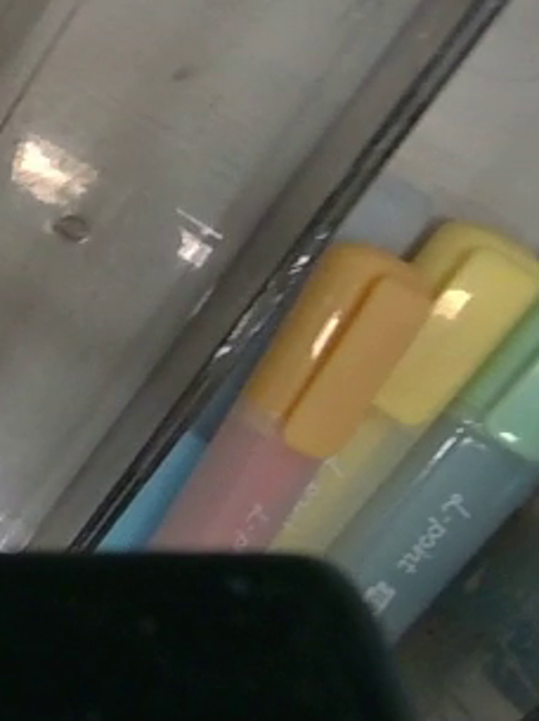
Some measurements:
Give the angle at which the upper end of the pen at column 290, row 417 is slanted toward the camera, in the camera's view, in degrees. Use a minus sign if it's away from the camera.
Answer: 13
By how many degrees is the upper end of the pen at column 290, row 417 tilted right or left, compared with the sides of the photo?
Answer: Right by 34 degrees.
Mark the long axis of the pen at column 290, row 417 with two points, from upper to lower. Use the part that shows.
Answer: column 399, row 257 and column 187, row 568
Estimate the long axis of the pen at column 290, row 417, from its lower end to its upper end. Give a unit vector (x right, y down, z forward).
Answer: (0.51, -0.84, -0.19)
